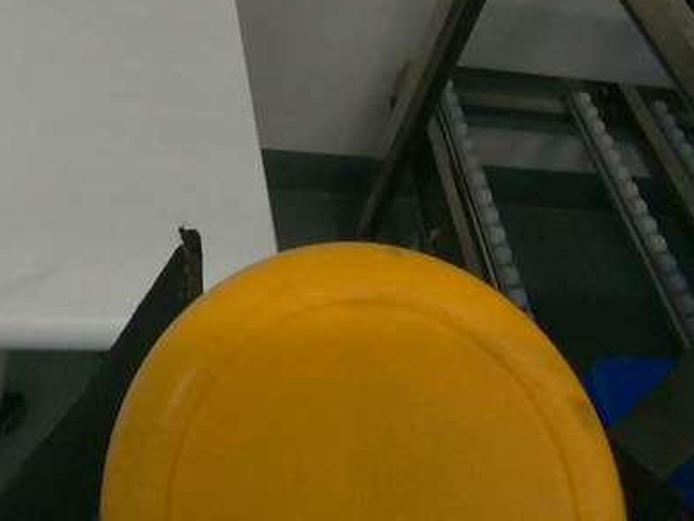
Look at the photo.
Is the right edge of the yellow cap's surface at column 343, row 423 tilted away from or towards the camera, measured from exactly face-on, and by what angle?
away from the camera by 4°

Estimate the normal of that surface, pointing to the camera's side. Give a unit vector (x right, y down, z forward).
[0.07, -0.28, -0.96]

